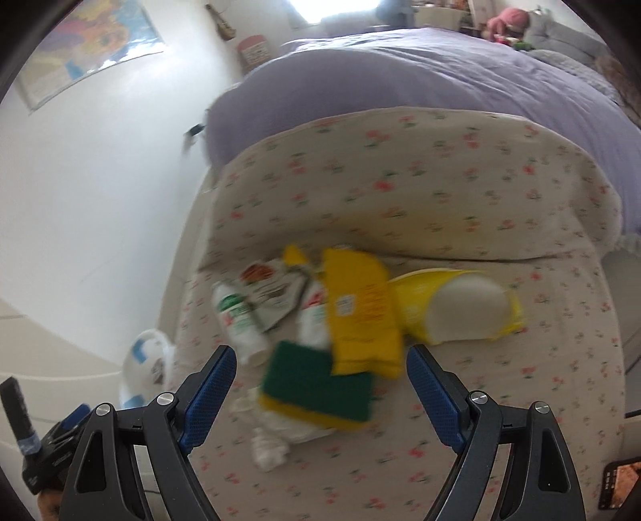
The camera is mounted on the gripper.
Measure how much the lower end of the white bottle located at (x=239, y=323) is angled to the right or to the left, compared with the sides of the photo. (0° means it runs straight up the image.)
to the right by 26 degrees
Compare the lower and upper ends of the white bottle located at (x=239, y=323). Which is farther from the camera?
the upper end
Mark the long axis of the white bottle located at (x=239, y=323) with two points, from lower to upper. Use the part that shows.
(x=260, y=364) and (x=219, y=281)
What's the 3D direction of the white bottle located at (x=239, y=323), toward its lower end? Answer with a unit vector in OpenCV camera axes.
[0.55, 0.60, -0.58]
